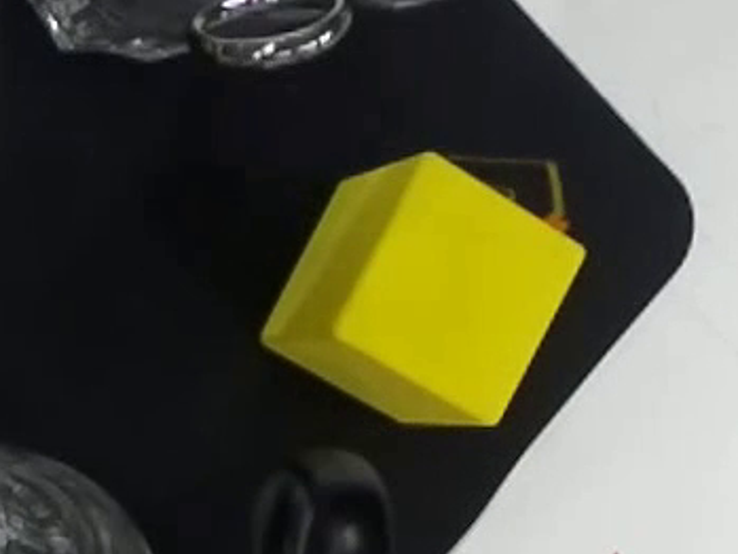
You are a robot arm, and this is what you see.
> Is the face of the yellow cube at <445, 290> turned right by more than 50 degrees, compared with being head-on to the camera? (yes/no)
no
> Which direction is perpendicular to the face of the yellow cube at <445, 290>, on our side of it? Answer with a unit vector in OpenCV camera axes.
[0.42, -0.04, -0.91]
